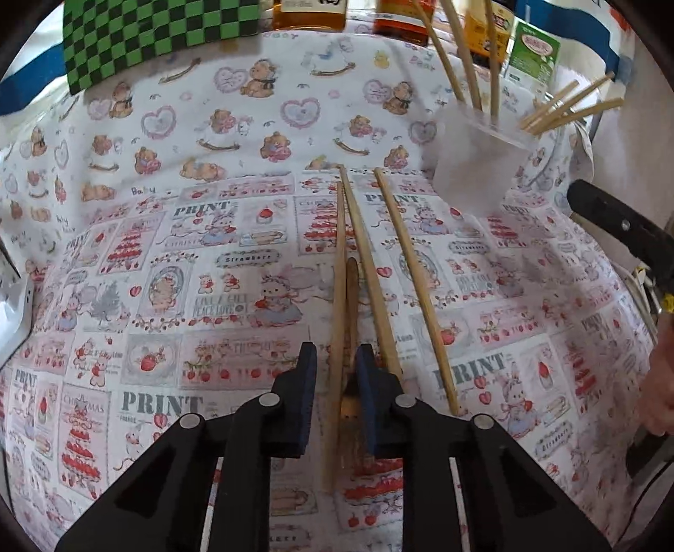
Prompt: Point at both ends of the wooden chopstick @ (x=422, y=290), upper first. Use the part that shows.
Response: (x=375, y=168) and (x=455, y=415)

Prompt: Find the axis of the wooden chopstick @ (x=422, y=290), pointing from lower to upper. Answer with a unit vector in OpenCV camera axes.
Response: [-0.08, -0.77, 0.64]

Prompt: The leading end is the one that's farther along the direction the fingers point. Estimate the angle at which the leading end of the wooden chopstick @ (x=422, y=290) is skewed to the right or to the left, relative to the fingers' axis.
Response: left by 5 degrees

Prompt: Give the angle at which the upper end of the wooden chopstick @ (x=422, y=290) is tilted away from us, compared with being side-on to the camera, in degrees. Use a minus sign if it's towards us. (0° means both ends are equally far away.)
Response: 43

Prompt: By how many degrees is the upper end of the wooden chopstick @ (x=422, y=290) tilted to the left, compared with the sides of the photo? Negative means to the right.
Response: 18

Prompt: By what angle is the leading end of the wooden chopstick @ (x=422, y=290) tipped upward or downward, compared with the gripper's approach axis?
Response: up by 37 degrees

